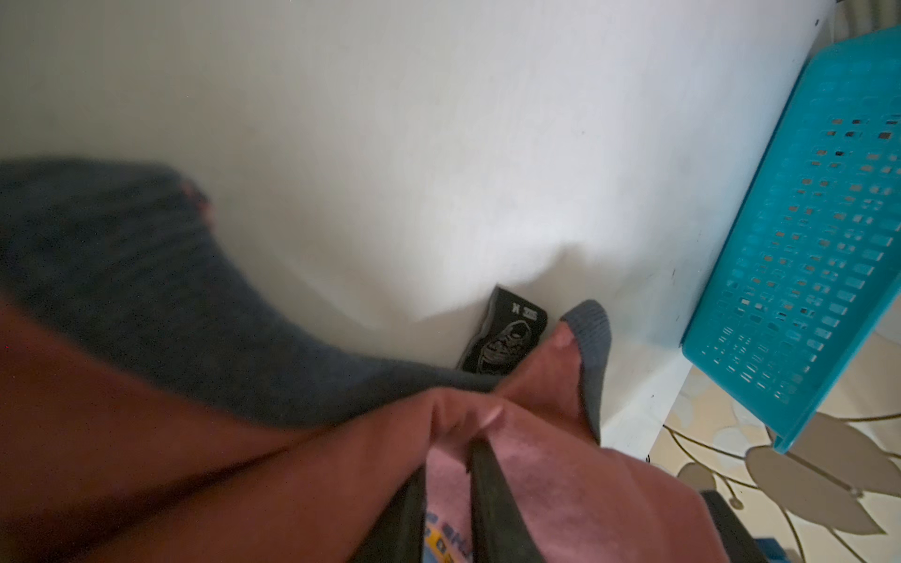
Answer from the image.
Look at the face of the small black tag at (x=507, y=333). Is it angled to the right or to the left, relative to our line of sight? right
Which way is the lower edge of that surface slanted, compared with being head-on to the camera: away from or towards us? away
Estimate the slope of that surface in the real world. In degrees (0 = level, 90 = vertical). 12°
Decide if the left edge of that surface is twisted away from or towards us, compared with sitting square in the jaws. towards
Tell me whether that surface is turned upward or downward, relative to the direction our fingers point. up
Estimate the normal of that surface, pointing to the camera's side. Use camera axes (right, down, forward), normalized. [0.52, 0.25, -0.81]
